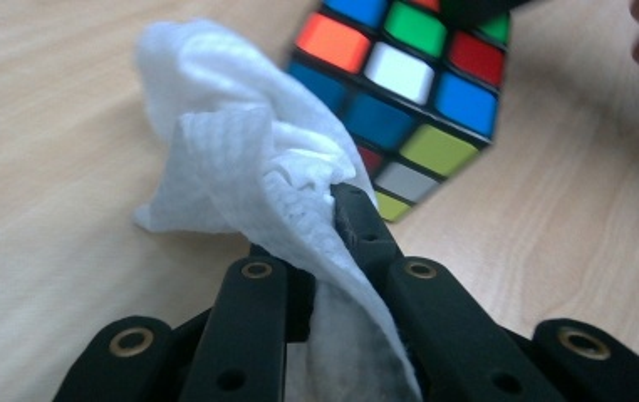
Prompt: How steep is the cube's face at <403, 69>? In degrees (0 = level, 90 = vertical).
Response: 6°

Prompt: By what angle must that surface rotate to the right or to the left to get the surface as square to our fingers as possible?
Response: turn it left by 9°

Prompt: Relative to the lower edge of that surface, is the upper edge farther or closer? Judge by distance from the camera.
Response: farther

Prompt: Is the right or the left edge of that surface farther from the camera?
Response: right

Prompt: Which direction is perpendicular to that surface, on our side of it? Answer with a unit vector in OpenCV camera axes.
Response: [0.22, -0.33, -0.92]

